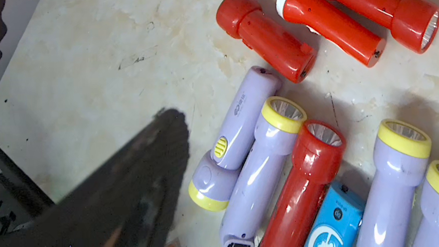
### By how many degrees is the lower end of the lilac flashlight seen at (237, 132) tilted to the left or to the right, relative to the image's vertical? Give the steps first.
Ends: lower (204, 208); upper (263, 68)
Result: 23 deg left

